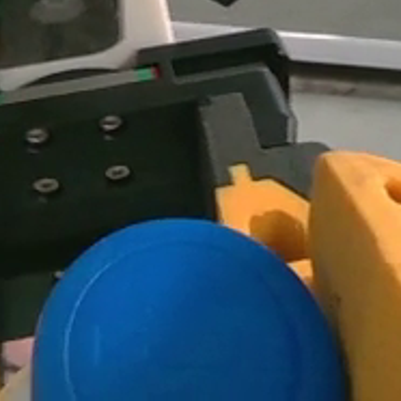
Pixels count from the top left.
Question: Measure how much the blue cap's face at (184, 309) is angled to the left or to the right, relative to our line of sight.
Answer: To the right by 2 degrees

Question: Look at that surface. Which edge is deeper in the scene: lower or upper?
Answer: The upper edge

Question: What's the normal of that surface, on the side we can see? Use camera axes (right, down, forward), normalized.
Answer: (0.05, -0.42, -0.90)

